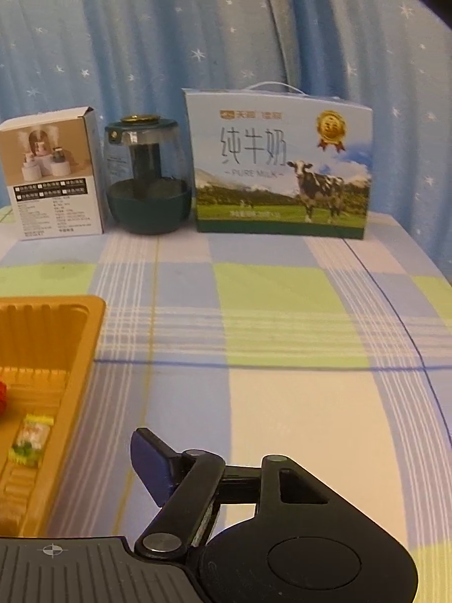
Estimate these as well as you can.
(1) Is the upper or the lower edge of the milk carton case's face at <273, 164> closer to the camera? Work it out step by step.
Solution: Normal (right, down, forward): x=0.09, y=0.53, z=-0.84
Result: upper
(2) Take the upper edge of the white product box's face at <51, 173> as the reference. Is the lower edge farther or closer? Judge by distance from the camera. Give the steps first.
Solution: Normal (right, down, forward): x=0.14, y=0.54, z=-0.83
Result: farther
